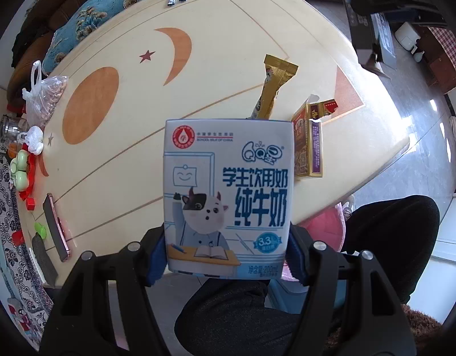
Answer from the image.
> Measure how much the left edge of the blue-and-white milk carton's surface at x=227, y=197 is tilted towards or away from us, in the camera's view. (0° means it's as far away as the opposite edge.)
Away by 4°
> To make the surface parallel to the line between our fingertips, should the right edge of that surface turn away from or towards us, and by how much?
Turn it away from us by 4°
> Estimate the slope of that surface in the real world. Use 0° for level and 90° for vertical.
8°
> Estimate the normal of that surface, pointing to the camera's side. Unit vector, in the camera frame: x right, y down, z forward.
x=-0.06, y=0.07, z=-1.00
